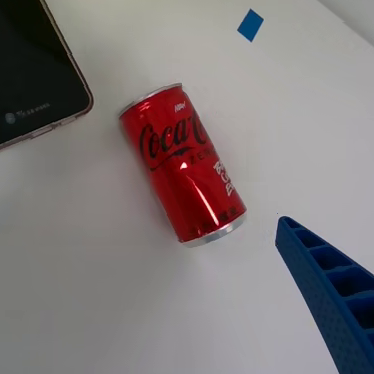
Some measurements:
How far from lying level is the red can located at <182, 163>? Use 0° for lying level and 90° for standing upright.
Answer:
2°
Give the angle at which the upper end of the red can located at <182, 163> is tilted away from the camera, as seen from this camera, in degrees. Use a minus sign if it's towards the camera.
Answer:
-1
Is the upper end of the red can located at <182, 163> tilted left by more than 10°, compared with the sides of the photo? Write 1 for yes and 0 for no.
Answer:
1
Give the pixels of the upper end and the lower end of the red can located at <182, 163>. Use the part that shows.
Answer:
<150, 93> and <216, 238>
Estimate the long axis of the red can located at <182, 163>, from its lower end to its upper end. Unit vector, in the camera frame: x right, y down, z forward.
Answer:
[-0.41, -0.91, -0.07]
